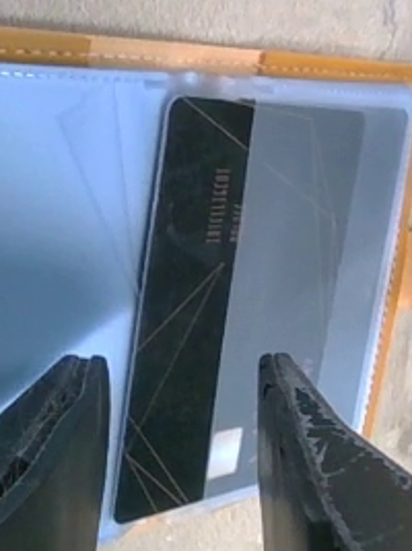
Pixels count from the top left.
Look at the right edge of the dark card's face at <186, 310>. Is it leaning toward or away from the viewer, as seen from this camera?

Away

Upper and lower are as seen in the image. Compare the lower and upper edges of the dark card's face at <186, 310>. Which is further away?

Lower

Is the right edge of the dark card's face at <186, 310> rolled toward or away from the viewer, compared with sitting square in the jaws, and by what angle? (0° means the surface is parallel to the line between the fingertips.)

38 degrees away

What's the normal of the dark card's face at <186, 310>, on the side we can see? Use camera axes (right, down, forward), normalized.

(0.60, 0.27, -0.76)

